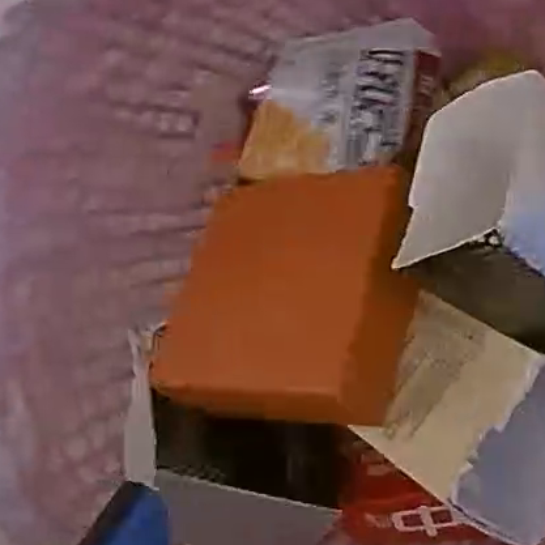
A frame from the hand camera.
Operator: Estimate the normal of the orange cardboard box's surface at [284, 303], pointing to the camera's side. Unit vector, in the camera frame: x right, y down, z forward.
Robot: (-0.58, -0.41, -0.70)
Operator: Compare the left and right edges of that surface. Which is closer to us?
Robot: Right
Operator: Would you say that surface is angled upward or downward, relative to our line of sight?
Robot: Up
